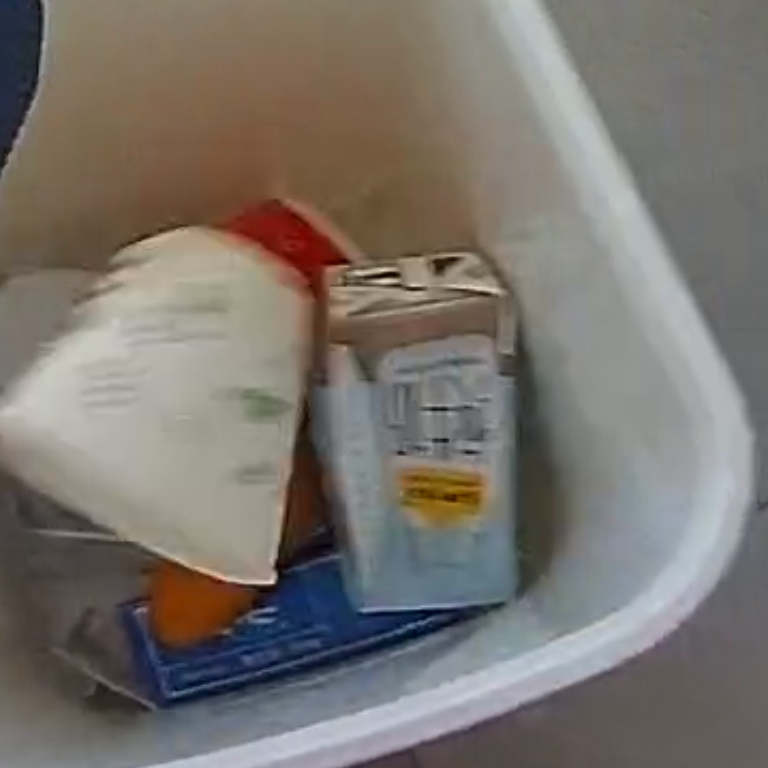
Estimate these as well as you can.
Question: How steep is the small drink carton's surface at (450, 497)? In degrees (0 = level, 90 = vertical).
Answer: 37 deg

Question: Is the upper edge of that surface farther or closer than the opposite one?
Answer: Closer

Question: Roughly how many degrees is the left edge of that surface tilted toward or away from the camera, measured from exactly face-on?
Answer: 8 deg away from the camera

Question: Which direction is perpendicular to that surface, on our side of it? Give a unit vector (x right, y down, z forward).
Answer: [-0.16, 0.45, -0.88]

